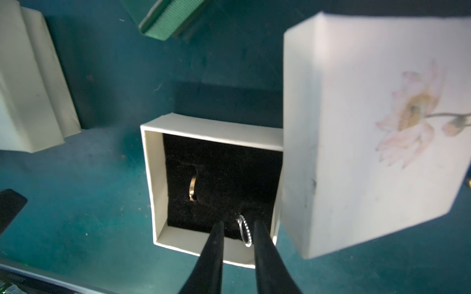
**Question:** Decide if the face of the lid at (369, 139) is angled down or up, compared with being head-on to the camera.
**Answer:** Down

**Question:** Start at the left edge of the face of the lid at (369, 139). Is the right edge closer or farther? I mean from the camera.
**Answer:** Farther

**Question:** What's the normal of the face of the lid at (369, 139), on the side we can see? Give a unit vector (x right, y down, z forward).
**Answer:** [0.21, 0.25, -0.95]

